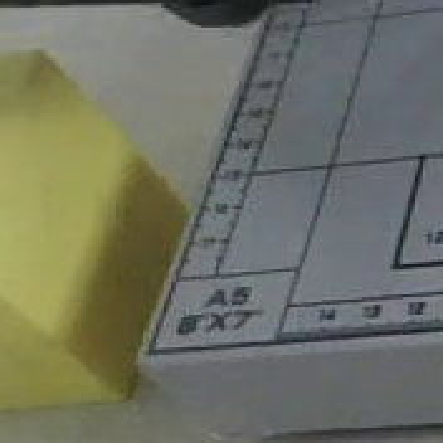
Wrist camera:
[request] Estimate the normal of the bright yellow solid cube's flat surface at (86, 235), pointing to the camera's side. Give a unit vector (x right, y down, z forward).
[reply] x=0.77, y=-0.14, z=-0.62
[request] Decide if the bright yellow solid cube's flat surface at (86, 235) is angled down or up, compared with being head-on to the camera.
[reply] Up.
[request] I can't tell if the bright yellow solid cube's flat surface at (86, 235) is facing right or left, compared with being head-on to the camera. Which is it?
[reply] Right.
